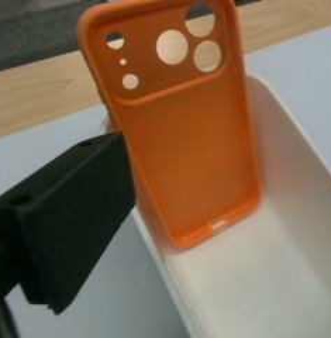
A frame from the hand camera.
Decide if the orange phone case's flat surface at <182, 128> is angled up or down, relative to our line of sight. down
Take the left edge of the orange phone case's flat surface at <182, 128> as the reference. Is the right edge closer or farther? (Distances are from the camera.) farther
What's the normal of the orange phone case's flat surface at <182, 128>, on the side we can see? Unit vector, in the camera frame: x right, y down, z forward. (0.30, 0.48, -0.83)
